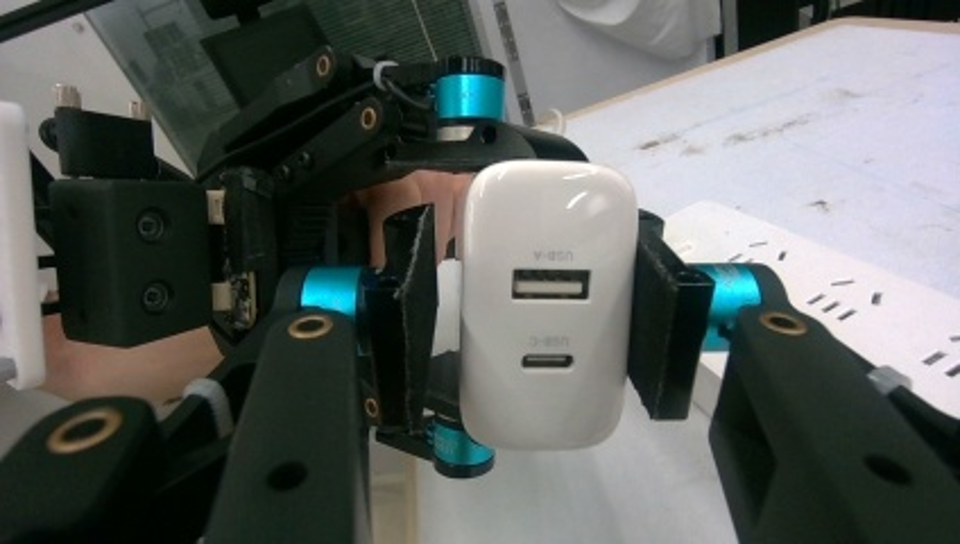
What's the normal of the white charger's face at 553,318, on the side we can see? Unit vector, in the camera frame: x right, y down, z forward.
x=0.07, y=0.13, z=-0.99
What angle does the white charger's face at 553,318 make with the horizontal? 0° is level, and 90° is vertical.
68 degrees
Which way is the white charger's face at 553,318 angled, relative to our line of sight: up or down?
down
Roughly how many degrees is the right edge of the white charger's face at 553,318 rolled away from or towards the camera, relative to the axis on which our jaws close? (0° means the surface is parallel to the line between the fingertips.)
4 degrees away
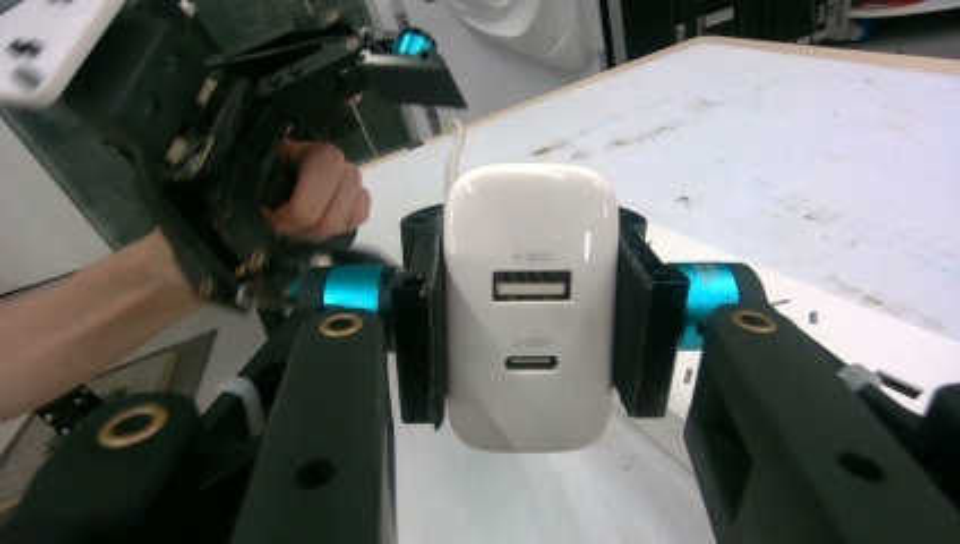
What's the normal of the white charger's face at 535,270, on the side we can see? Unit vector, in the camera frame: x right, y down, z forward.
x=-0.05, y=0.12, z=-0.99
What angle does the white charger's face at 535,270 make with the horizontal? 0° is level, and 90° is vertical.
63 degrees
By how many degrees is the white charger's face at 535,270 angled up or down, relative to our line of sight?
7 degrees down
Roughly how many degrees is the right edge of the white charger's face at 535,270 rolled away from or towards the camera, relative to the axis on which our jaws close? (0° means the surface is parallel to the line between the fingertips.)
3 degrees towards
